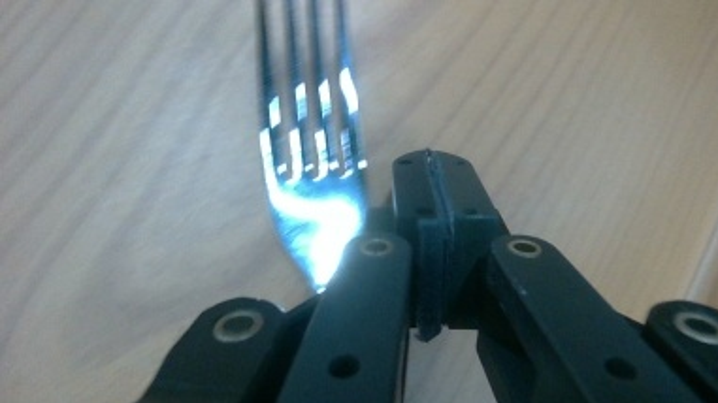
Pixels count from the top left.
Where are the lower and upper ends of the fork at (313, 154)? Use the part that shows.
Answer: (325, 290) and (299, 0)
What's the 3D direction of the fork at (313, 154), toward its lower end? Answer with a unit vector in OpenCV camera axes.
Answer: [0.09, 0.99, -0.08]
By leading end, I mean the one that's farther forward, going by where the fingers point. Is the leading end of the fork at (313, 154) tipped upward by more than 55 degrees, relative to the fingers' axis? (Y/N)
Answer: Y
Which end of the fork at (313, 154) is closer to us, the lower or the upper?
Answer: The lower end.
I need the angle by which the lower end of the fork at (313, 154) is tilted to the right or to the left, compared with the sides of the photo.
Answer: 5 degrees to the right.
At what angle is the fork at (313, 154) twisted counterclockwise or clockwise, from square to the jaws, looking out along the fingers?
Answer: 6 degrees counterclockwise.
